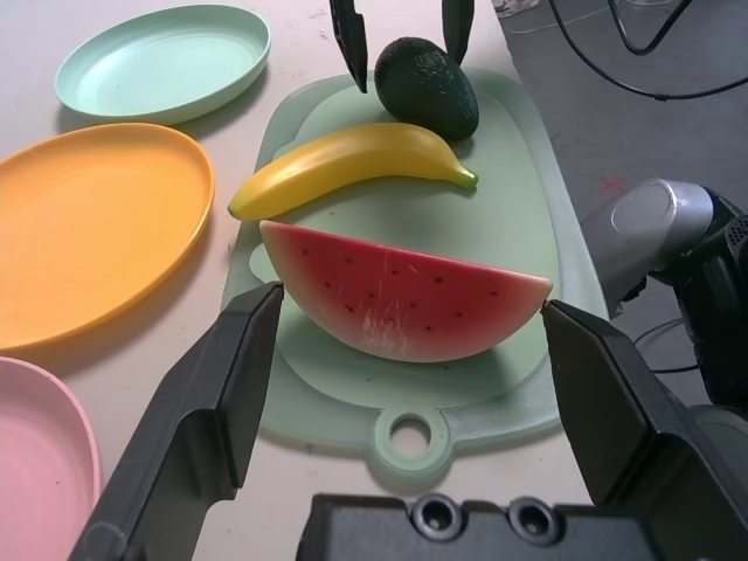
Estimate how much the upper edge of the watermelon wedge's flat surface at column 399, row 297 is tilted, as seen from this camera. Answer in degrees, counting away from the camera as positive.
-33
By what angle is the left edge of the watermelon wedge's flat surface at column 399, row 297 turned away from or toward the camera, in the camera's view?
away by 15°
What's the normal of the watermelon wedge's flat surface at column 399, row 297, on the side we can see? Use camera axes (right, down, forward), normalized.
[-0.27, 0.50, -0.82]
